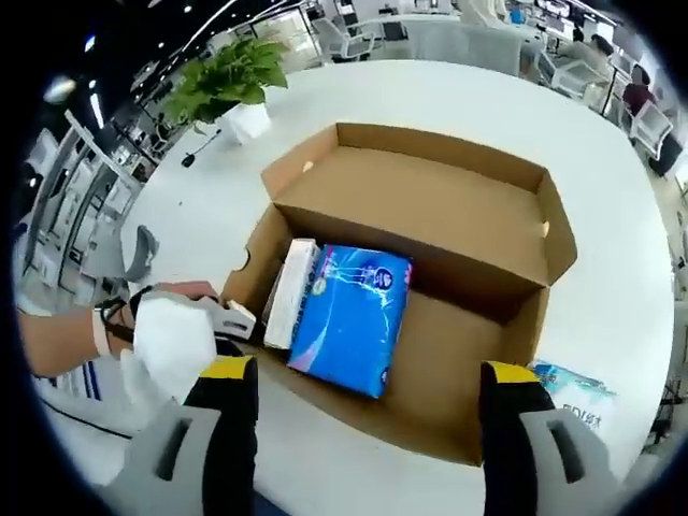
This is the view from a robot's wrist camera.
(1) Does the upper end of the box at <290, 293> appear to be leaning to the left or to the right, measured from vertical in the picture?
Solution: right
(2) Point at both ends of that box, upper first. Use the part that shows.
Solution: <308, 238> and <276, 348>
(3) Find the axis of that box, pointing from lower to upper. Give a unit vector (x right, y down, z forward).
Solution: [0.24, -0.91, 0.33]
